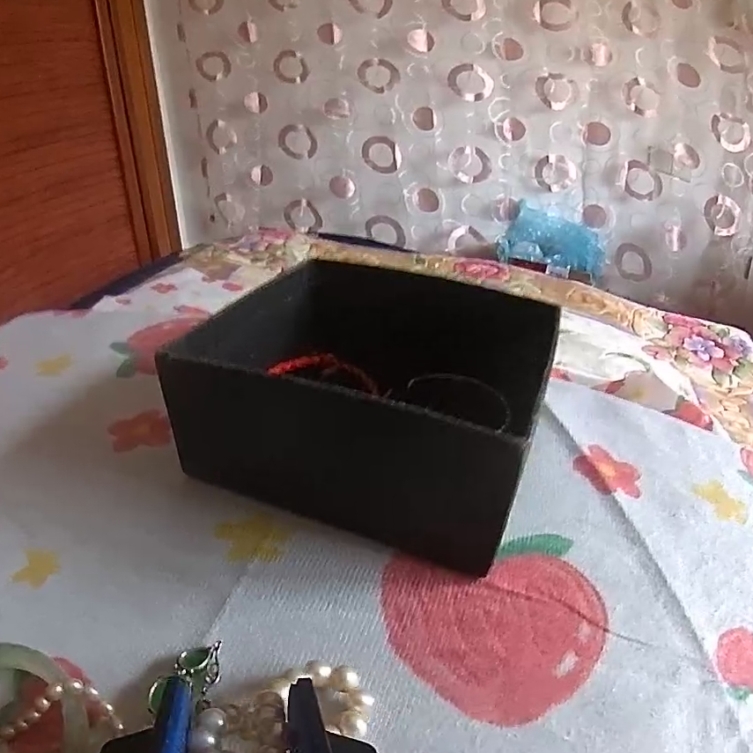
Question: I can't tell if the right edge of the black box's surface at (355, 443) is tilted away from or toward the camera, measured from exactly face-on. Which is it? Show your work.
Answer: Normal (right, down, forward): x=-0.37, y=0.43, z=-0.82
Result: Toward the camera.

